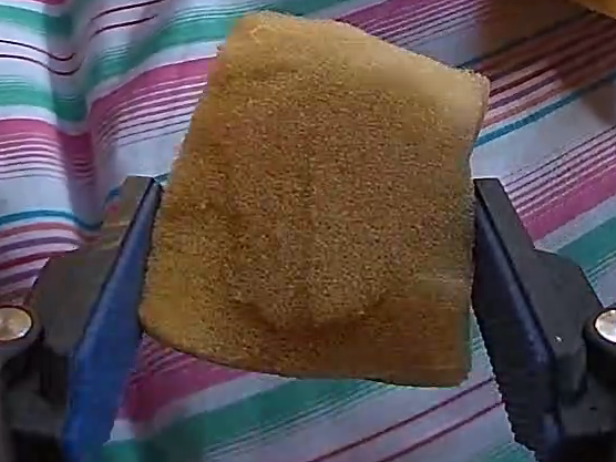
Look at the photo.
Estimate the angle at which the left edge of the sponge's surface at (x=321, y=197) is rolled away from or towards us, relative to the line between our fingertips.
Away by 6°.
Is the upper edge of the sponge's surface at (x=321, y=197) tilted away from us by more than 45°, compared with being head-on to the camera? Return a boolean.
False
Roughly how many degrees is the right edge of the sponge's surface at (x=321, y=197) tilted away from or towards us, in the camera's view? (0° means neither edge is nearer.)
Towards by 5°.
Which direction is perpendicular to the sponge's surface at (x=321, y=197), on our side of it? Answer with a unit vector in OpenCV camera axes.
(-0.10, -0.30, -0.95)
